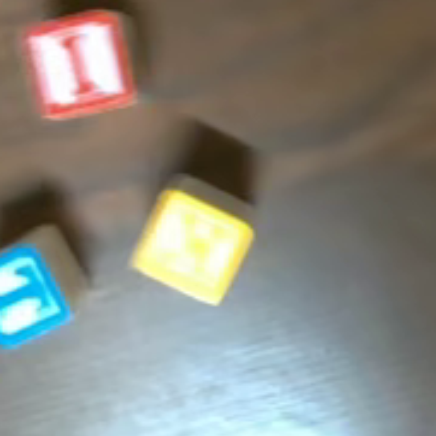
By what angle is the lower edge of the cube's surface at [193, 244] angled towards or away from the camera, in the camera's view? Away by 15 deg
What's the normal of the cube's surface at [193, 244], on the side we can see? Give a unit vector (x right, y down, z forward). [-0.08, 0.22, -0.97]
